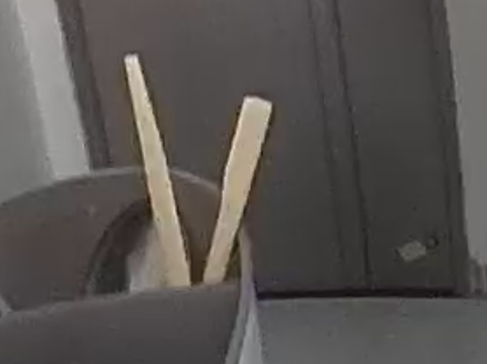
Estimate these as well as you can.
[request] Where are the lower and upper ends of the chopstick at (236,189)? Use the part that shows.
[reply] (213,284) and (260,96)
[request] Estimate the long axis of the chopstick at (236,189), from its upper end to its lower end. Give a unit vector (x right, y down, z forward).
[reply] x=-0.22, y=0.96, z=0.20
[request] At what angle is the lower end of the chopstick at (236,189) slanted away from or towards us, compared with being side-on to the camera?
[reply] 12° away from us
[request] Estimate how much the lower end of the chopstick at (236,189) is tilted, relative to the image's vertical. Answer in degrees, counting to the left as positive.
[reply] 14
